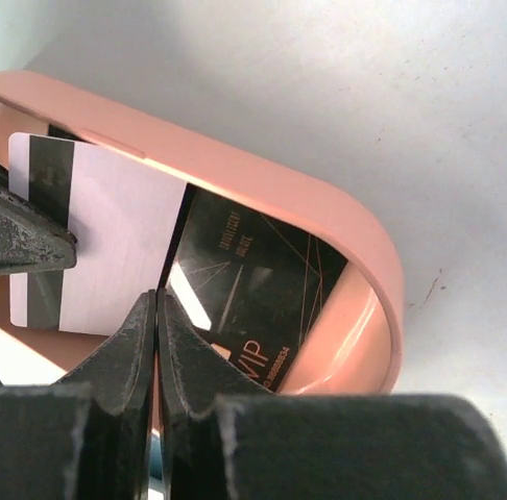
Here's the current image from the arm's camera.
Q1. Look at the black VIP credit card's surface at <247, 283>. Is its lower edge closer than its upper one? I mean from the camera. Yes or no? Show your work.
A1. Normal (right, down, forward): [-0.21, 0.44, -0.87]
Result: no

